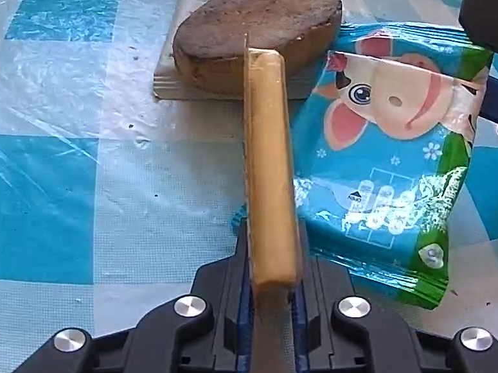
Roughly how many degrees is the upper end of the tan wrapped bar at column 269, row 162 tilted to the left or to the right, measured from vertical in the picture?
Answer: to the left by 4 degrees
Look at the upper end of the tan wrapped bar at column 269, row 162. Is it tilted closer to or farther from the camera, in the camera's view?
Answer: farther from the camera
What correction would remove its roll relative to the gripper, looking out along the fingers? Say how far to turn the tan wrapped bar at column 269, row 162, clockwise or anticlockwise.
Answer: turn it clockwise by 5 degrees
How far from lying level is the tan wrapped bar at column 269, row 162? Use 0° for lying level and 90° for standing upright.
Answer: 10 degrees
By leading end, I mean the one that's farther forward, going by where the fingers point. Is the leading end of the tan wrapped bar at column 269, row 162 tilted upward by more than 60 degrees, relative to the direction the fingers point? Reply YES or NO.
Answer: NO
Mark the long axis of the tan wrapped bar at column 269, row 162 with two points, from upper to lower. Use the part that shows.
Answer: column 261, row 32 and column 278, row 291
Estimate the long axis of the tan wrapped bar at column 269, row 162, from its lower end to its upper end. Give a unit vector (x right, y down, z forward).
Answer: [-0.04, -0.94, 0.35]
